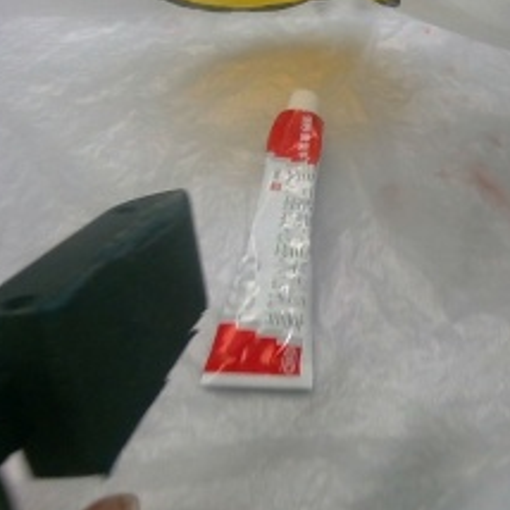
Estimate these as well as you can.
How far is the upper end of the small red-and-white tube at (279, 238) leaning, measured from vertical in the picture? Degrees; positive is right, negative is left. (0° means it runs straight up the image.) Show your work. Ends: upper (303, 88); lower (255, 392)
Result: 9
